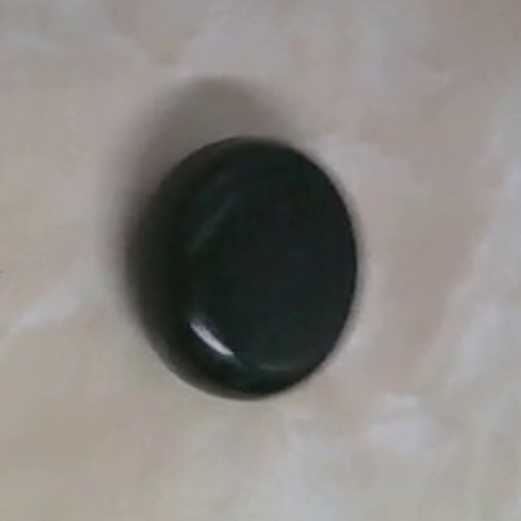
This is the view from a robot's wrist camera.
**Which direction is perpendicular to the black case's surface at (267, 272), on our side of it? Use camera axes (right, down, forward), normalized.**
x=0.63, y=0.05, z=-0.77

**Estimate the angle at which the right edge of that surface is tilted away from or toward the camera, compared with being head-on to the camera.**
40° away from the camera

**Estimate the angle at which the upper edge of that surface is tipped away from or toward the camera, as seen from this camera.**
4° toward the camera

